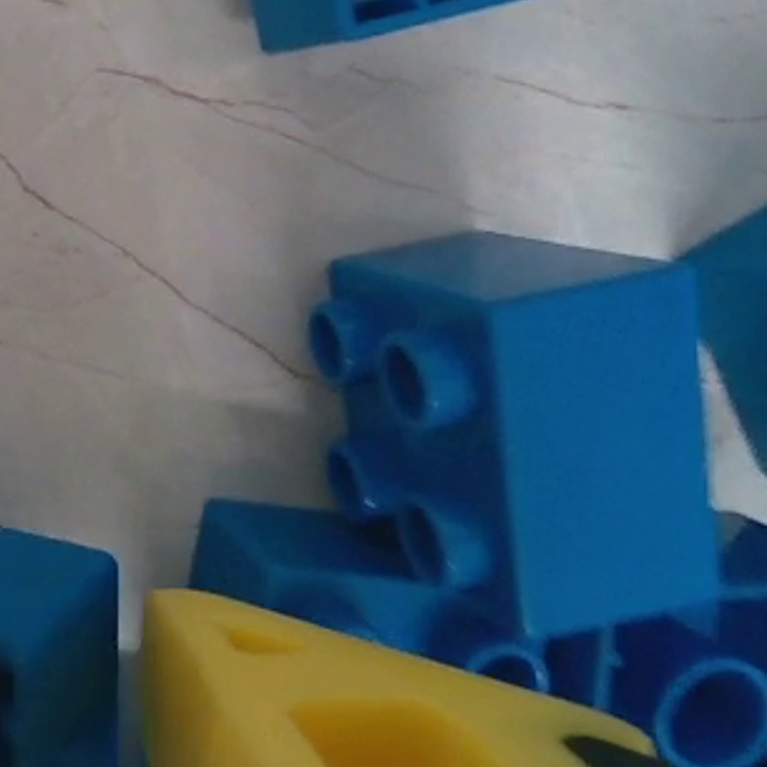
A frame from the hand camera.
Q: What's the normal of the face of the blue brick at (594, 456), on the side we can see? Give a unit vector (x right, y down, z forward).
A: [0.41, 0.22, -0.88]
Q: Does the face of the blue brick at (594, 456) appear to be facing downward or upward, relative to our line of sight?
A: downward
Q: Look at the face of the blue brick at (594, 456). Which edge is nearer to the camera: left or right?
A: the left edge
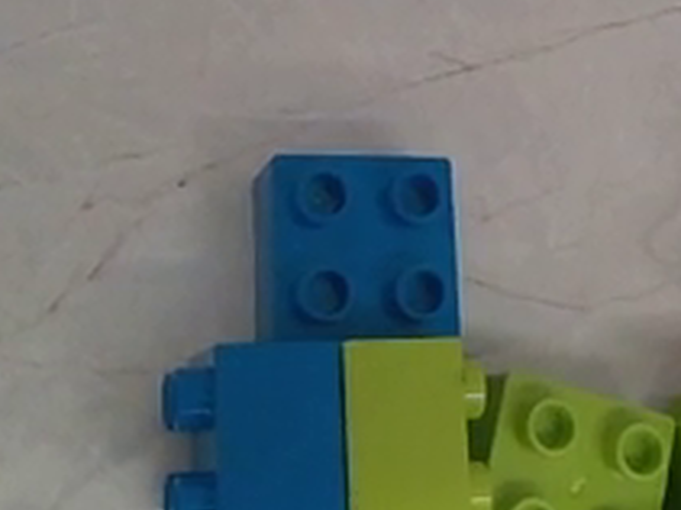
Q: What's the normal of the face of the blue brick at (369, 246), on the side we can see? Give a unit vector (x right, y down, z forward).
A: [0.19, -0.16, -0.97]
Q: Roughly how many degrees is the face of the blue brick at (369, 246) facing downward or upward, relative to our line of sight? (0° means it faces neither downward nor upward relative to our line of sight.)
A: 10 degrees upward
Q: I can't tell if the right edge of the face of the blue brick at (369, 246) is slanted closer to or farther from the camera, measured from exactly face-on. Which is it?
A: farther from the camera
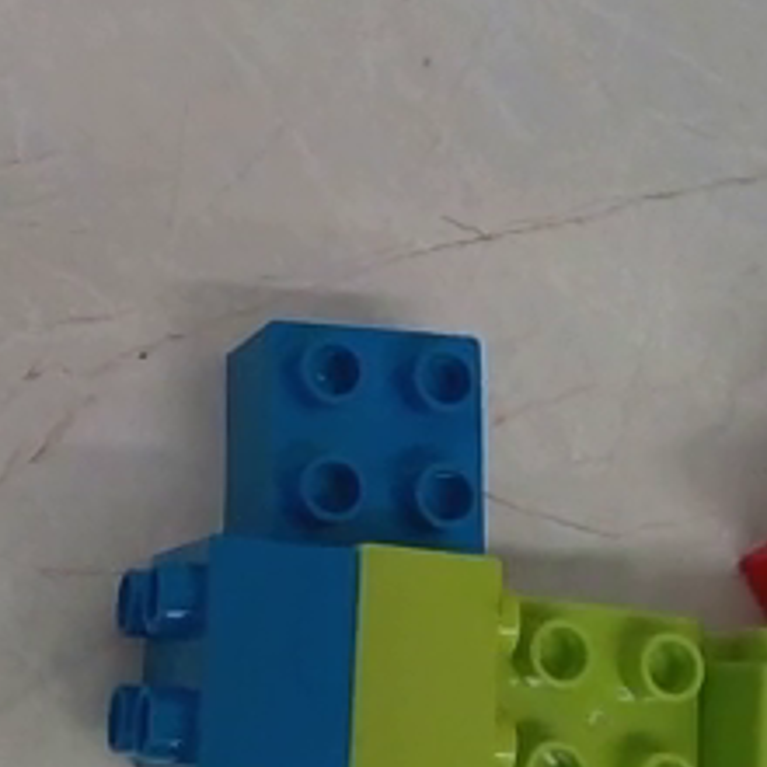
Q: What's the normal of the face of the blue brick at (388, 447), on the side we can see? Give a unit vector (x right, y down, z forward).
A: [0.36, -0.23, -0.91]
